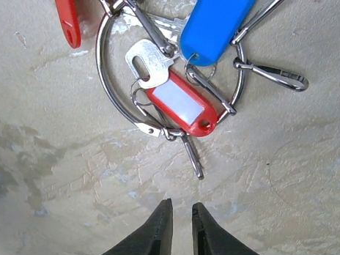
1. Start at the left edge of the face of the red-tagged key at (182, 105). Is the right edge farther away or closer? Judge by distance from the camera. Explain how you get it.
Normal (right, down, forward): x=-0.29, y=0.32, z=-0.90
Result: Closer
